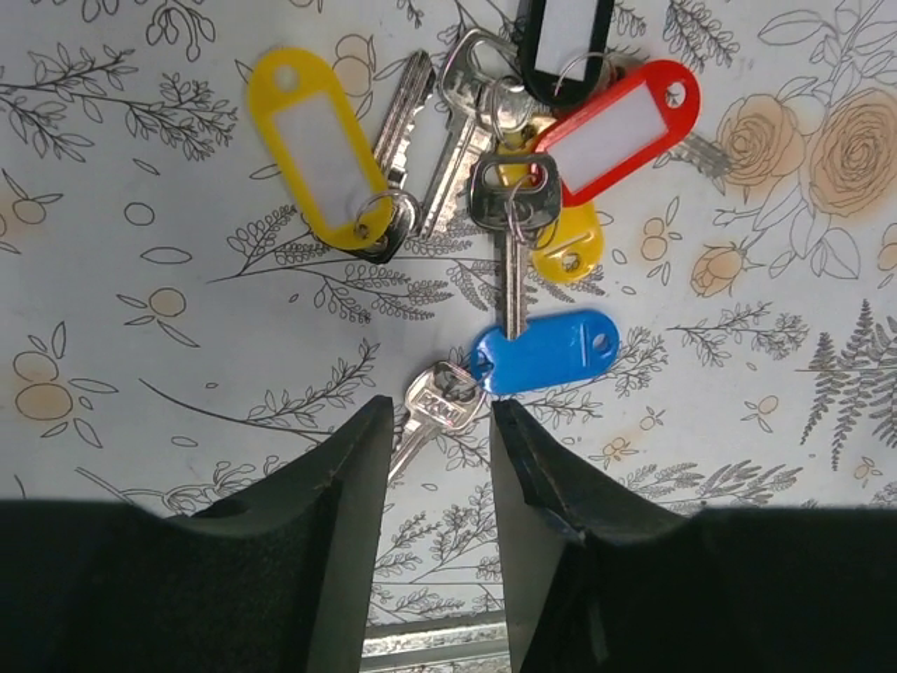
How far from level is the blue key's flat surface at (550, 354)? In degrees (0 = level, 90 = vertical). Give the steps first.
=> Normal (right, down, forward): x=0.24, y=0.24, z=-0.94
Up: x=0.24, y=0.37, z=-0.90
Result: 8°
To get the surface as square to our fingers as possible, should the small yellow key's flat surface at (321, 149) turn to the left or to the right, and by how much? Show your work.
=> Normal (right, down, forward): x=0.21, y=0.34, z=-0.92
Fingers: x=0.00, y=-0.76, z=0.65
Result: Turn it left by 14°
